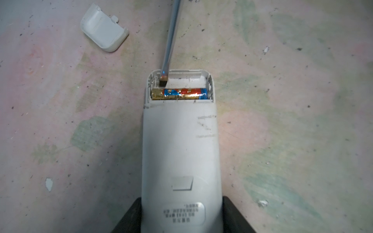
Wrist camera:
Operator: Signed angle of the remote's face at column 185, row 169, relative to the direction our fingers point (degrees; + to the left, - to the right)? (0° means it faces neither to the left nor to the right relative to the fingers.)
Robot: 1
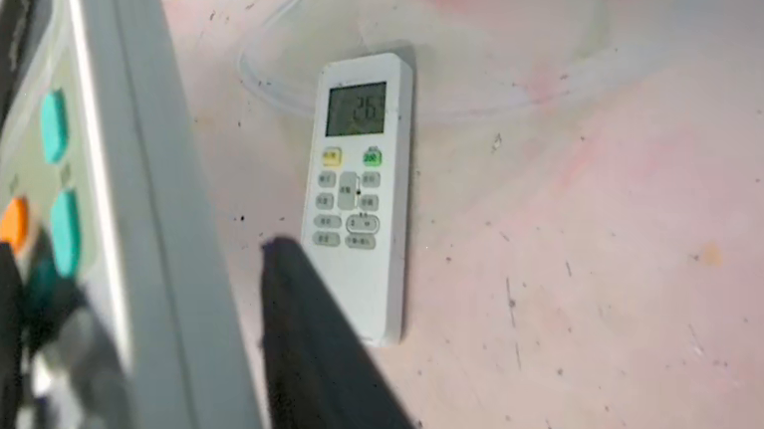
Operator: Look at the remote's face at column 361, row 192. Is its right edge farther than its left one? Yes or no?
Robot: no
